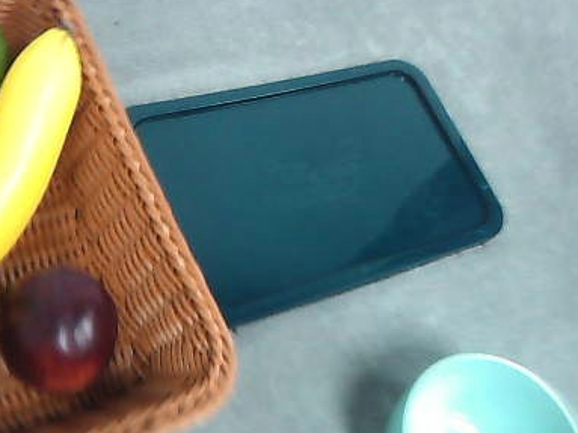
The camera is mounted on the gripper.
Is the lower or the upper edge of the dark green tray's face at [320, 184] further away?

Upper

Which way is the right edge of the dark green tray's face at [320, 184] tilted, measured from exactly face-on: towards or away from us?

Away

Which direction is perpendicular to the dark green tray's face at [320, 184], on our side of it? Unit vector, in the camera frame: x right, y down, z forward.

[0.39, -0.50, -0.77]

